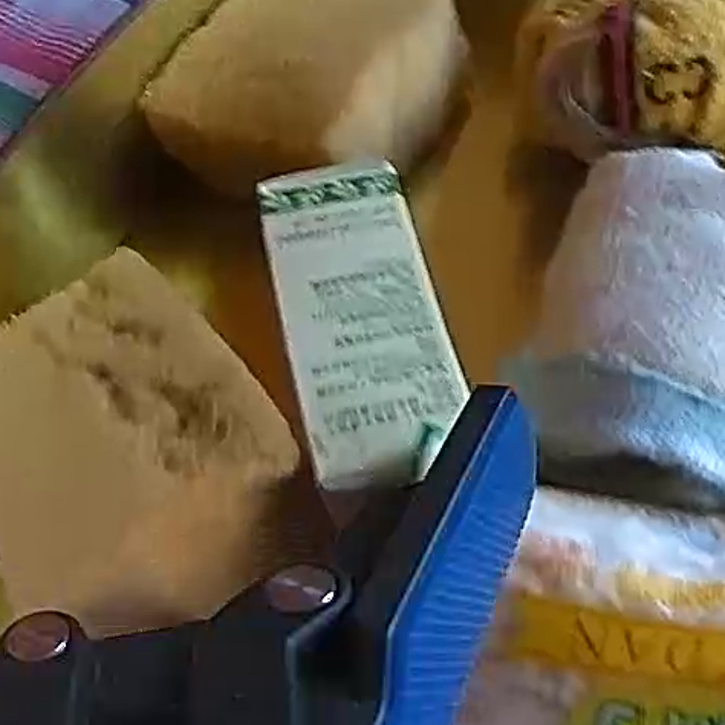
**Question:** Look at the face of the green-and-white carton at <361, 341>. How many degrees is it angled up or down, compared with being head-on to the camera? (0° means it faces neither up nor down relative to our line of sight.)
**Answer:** 32 degrees up.

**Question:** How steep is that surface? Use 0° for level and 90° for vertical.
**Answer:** 2 degrees.

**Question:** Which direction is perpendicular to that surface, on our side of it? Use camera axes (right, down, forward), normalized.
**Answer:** x=-0.06, y=-0.51, z=-0.86

